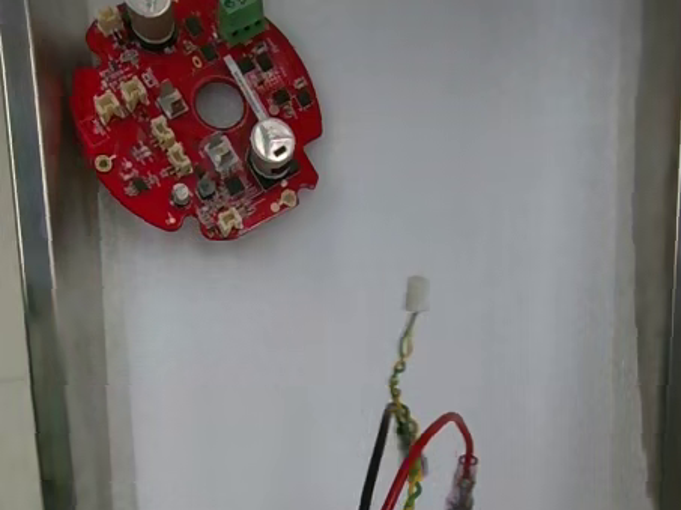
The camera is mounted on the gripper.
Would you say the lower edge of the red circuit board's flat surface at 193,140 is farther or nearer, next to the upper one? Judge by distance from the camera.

Nearer

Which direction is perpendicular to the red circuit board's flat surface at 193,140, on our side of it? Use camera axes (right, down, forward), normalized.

x=0.19, y=-0.29, z=-0.94

